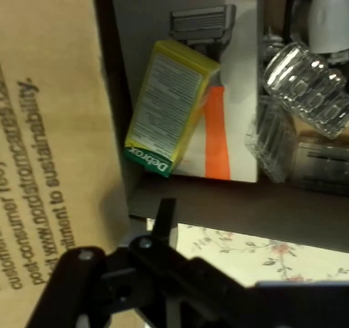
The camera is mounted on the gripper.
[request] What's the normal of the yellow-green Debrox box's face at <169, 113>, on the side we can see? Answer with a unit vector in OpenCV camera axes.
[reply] [-0.37, 0.44, -0.82]
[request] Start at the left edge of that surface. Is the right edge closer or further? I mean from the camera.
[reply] closer
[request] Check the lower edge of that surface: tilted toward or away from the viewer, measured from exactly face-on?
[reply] away from the viewer
